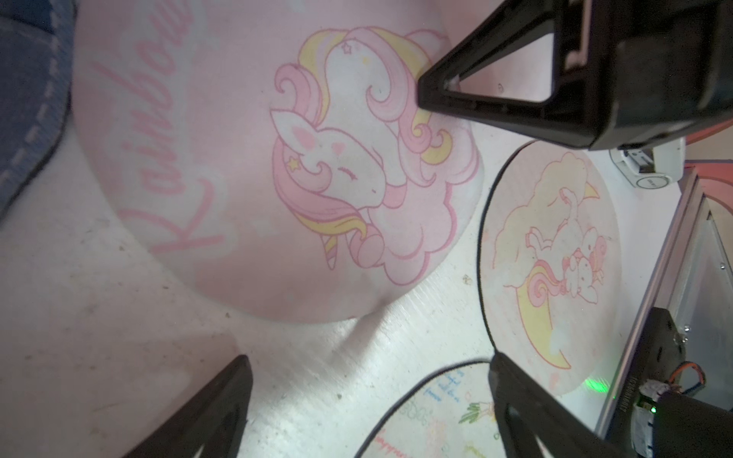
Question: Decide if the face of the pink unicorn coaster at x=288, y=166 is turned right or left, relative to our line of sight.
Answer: right

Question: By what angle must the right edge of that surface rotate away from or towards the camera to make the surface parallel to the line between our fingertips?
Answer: turn it towards the camera by 25°

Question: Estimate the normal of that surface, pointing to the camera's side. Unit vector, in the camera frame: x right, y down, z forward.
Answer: [0.42, -0.03, -0.90]

